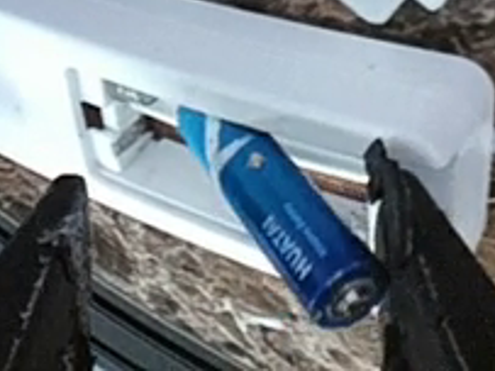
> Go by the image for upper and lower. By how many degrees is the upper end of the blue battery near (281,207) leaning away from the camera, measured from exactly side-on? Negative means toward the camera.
39
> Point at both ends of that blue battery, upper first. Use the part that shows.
(192,102) and (373,310)
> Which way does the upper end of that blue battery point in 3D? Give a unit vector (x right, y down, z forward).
[-0.47, -0.59, 0.65]
